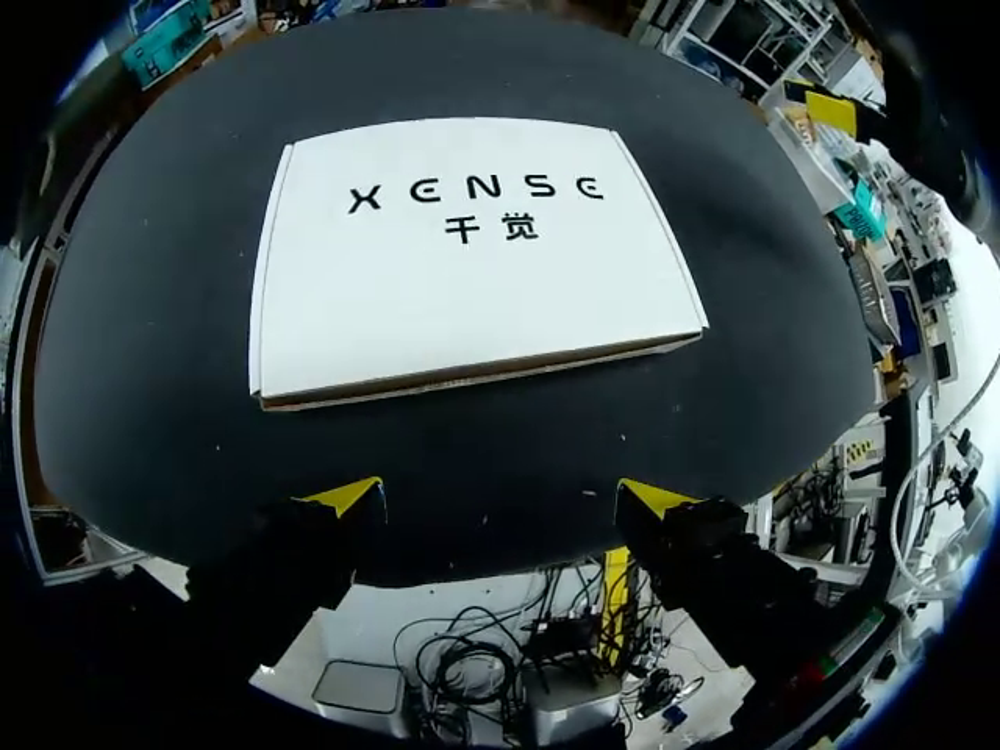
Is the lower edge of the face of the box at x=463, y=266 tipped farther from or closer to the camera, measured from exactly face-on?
Closer
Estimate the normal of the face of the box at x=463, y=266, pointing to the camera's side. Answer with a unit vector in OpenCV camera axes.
[0.15, -0.21, -0.97]
